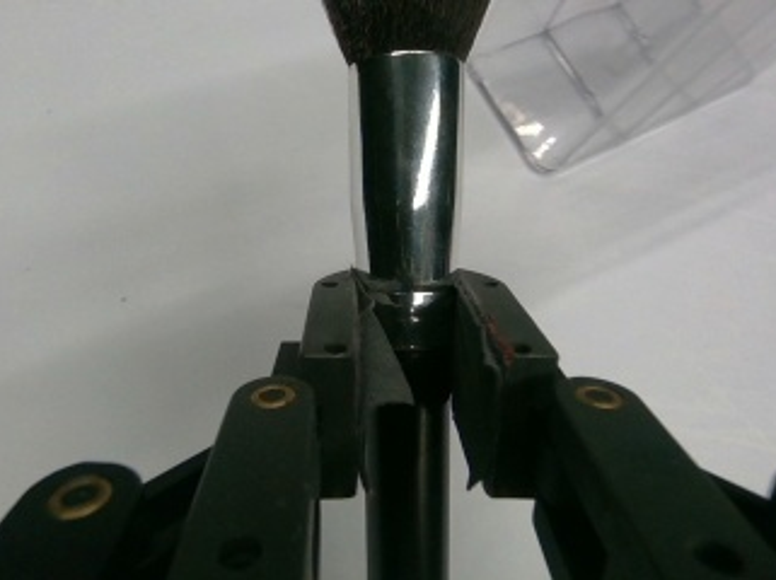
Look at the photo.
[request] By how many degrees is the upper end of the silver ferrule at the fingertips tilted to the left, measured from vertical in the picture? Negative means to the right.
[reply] -1
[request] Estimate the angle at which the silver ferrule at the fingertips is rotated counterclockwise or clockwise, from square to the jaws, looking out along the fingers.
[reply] 0 deg
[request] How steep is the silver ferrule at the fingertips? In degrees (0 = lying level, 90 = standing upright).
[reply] 23 deg
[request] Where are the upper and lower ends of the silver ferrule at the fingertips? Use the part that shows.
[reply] 409,53 and 405,291
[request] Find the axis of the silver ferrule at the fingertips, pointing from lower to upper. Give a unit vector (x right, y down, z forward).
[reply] x=0.01, y=-0.99, z=-0.11
